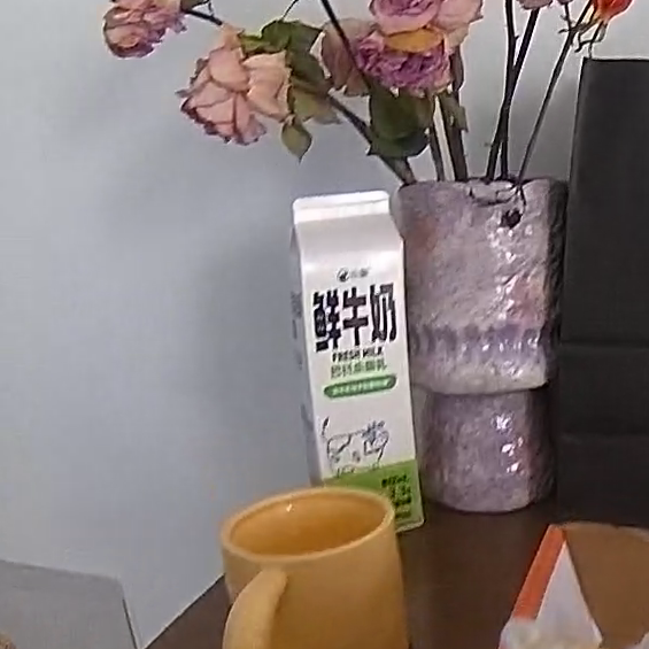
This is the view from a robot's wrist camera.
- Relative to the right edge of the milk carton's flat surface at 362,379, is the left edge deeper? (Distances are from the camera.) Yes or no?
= No.
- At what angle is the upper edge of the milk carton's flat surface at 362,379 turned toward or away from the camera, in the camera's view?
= 10° toward the camera.
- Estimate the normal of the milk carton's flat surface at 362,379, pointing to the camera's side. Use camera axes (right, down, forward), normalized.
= [0.17, 0.11, -0.98]
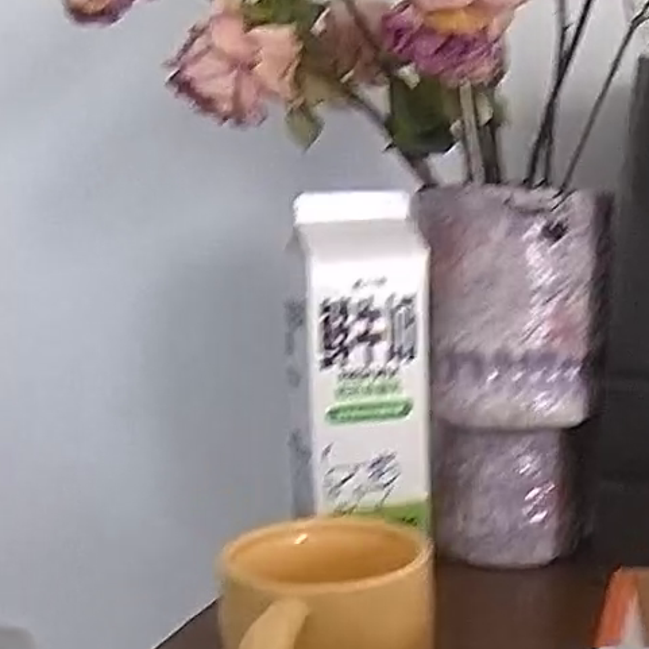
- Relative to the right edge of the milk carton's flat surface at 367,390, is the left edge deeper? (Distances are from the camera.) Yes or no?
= No.
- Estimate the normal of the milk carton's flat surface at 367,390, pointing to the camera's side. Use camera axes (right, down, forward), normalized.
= [0.24, 0.07, -0.97]
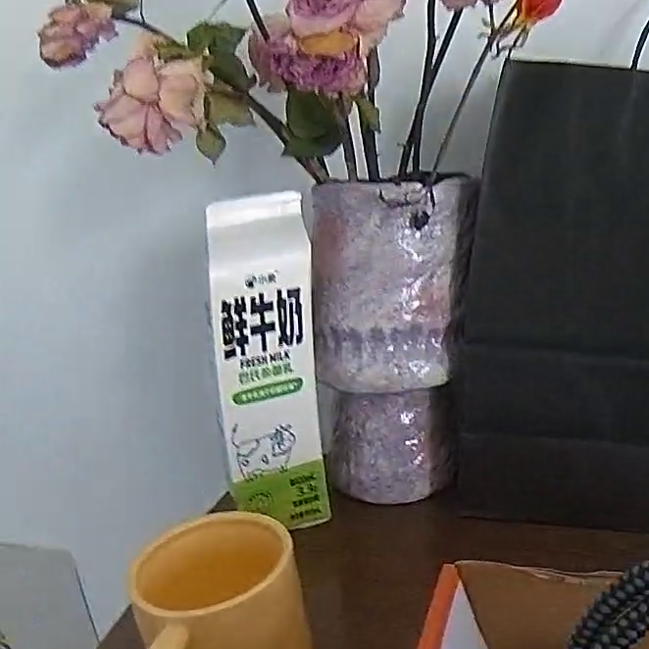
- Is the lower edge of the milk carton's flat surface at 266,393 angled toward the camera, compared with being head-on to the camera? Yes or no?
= No.
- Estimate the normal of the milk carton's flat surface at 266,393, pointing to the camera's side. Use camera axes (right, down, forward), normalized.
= [0.24, 0.19, -0.95]
